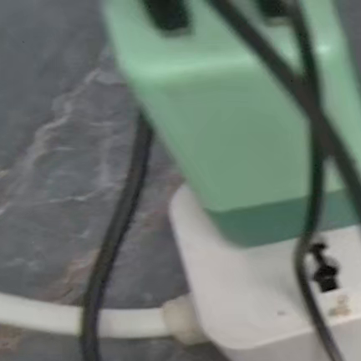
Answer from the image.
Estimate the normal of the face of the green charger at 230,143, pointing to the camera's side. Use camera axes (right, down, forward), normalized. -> (0.01, 0.68, -0.74)
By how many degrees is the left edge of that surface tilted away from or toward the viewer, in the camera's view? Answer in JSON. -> {"direction": "toward", "degrees": 3}
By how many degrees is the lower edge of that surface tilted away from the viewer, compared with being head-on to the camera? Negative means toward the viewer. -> 40
